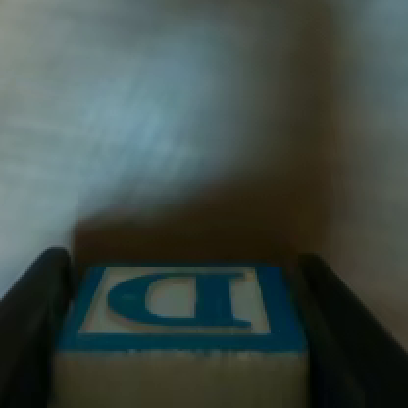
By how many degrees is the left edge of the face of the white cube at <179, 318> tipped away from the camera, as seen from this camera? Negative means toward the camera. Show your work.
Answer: Normal (right, down, forward): (0.00, -0.97, -0.25)
Result: 2
